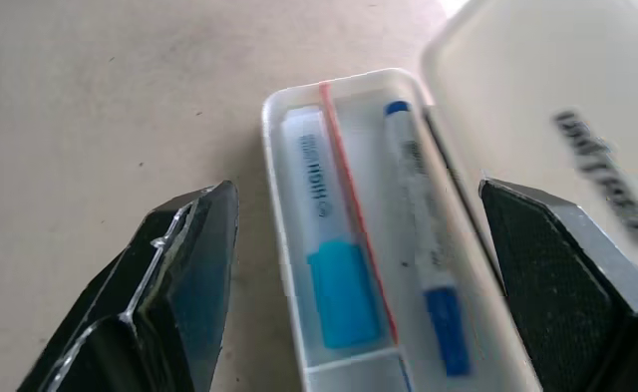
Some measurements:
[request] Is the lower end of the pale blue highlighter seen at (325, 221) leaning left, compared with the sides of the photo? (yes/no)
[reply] No
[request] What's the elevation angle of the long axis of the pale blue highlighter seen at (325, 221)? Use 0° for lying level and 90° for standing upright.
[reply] 0 degrees
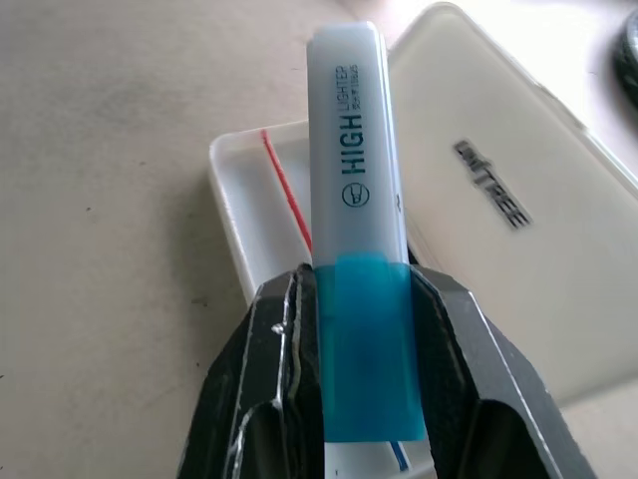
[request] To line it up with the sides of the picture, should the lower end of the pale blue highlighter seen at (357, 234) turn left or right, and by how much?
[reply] Turn it 4 degrees left
